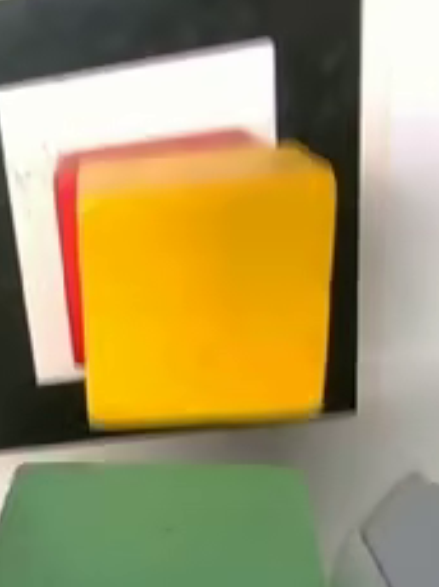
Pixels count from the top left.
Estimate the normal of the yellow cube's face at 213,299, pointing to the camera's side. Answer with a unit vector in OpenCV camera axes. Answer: [0.10, 0.27, -0.96]
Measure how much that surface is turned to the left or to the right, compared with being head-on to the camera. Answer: 5° to the right
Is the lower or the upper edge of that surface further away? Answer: The lower edge
